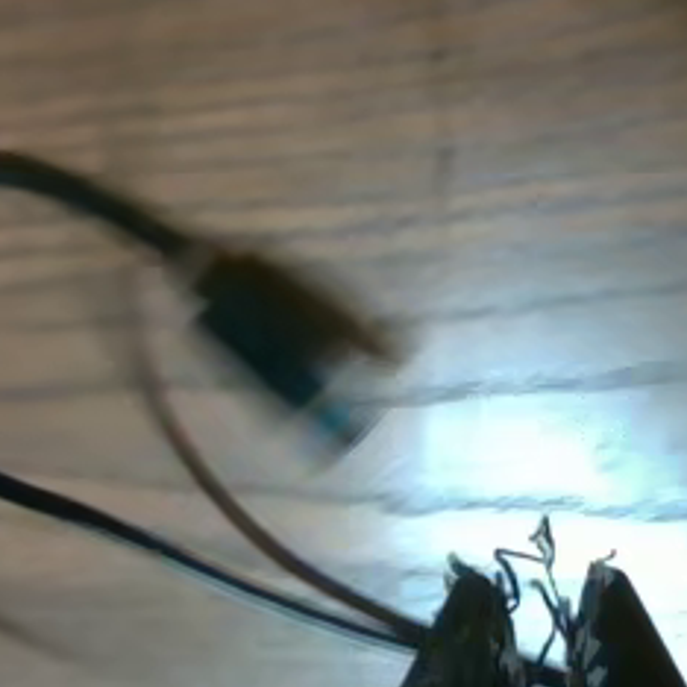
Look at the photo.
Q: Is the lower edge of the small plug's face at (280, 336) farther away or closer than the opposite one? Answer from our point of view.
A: Farther away.
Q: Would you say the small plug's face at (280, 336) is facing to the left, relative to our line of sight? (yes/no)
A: Yes.
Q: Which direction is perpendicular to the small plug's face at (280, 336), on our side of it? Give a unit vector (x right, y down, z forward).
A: [-0.35, 0.37, -0.86]
